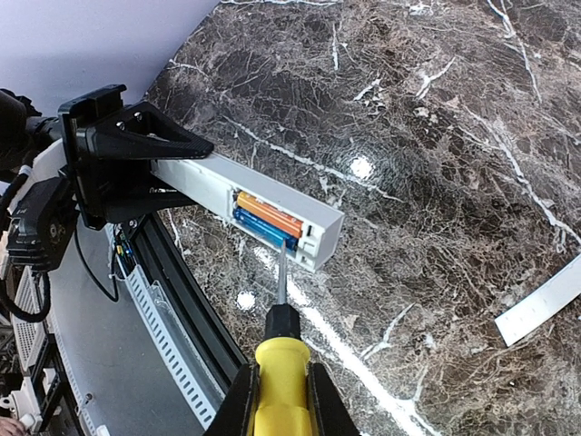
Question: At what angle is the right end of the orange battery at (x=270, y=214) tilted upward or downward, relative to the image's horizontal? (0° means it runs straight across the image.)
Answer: Down by 29 degrees

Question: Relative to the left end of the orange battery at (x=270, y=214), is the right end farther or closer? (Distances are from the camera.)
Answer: Closer

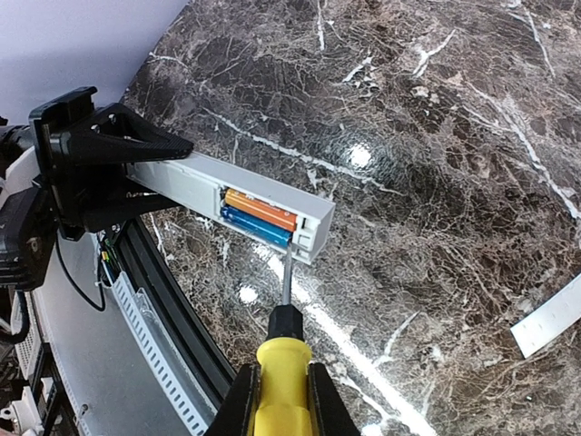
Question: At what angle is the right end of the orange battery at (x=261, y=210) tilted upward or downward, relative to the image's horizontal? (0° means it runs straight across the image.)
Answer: Down by 22 degrees

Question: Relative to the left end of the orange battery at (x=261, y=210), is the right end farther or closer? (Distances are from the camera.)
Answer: Closer

